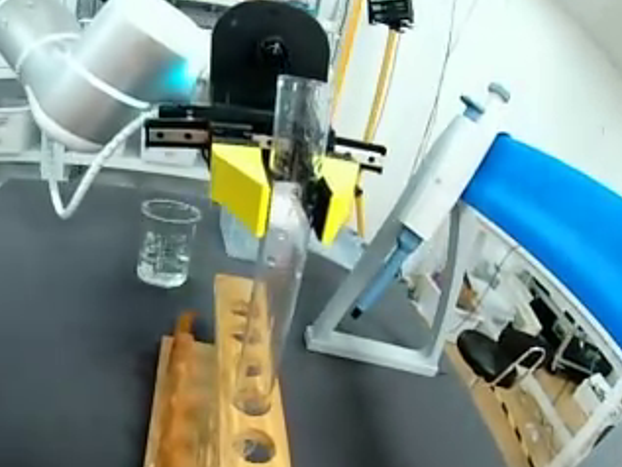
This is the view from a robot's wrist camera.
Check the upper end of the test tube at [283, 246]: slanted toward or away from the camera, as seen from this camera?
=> toward
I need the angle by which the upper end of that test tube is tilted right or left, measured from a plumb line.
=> 6 degrees left
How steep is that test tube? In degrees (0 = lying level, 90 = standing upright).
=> 84 degrees
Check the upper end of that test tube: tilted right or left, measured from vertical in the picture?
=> right
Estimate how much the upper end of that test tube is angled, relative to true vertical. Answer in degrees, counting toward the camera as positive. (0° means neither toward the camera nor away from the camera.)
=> 1
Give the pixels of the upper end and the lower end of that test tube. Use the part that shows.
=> [304, 78] and [249, 414]
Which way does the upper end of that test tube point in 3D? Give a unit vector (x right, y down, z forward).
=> [0.20, -0.92, -0.33]
